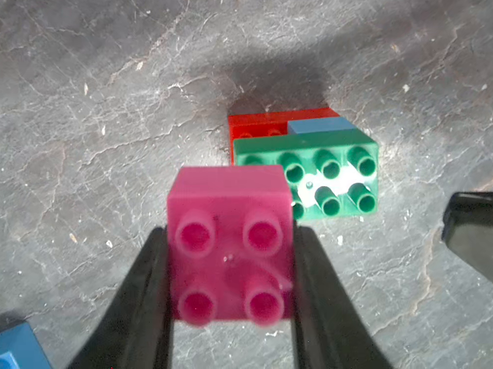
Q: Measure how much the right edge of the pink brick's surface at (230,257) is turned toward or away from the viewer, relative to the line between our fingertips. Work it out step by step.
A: Normal (right, down, forward): [0.06, 0.27, -0.96]
Line between the fingertips: [1.00, -0.01, 0.05]
Result: 0 degrees
